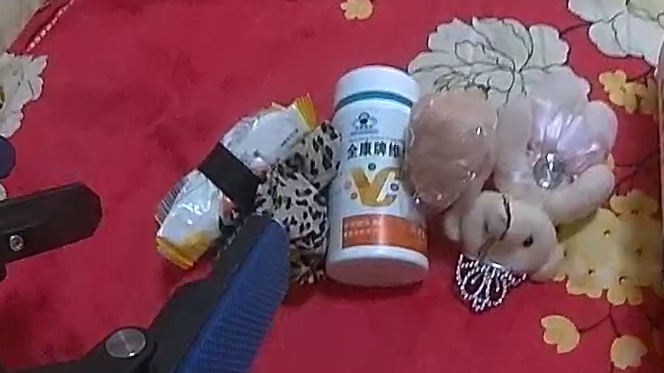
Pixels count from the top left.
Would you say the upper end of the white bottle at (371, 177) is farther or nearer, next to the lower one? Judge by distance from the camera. farther
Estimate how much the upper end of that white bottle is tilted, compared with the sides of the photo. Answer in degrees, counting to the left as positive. 0
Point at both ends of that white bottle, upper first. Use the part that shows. (372, 66) and (373, 288)
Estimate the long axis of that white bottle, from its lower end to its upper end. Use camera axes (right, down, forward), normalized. x=0.04, y=-0.89, z=0.45
